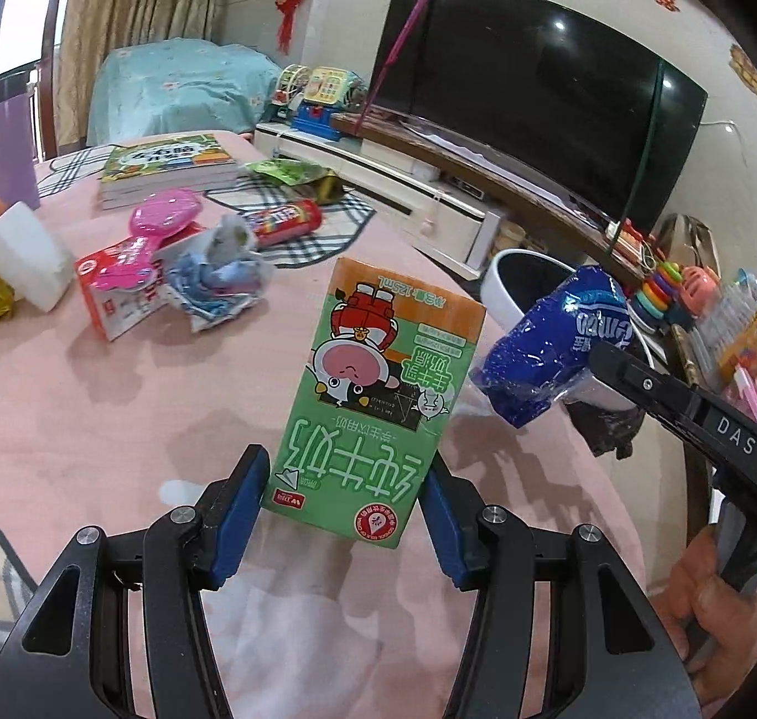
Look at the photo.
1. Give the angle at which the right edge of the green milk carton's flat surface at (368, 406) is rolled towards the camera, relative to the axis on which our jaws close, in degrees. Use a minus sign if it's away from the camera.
7
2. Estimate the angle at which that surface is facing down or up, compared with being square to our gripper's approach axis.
13 degrees up
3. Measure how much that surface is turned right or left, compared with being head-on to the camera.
1 degree left
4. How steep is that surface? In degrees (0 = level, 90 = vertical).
46 degrees
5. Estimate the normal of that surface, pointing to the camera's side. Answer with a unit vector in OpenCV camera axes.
[0.01, 0.03, -1.00]
